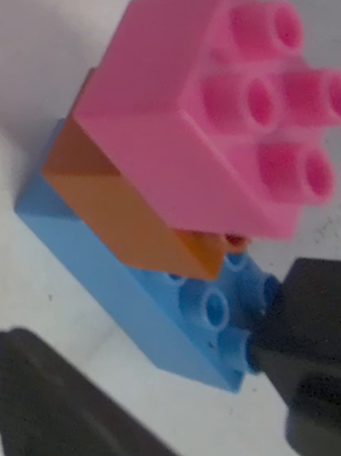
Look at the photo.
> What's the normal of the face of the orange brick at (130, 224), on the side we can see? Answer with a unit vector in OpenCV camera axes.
[-0.27, 0.82, -0.51]
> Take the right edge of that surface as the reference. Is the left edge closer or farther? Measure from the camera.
Farther.
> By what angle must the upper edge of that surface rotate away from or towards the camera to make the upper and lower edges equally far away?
Turn it 58° away from the camera.
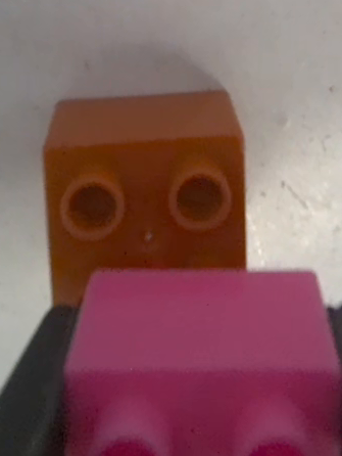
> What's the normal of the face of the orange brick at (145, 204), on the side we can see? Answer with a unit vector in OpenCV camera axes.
[0.04, 0.44, -0.90]
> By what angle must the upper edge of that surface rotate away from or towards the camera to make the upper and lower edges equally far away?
Turn it 24° away from the camera.
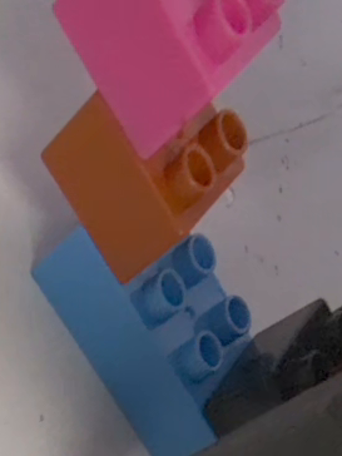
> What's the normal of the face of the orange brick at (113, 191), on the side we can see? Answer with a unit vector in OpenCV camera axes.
[-0.39, 0.22, -0.89]
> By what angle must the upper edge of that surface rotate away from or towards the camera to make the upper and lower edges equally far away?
Turn it 13° away from the camera.
